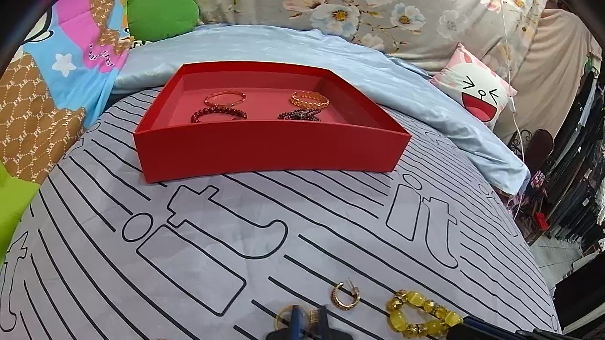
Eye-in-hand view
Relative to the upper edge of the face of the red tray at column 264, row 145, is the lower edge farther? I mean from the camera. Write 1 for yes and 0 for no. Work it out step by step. Normal (right, down, forward): (0.26, 0.64, -0.72)
Result: 1
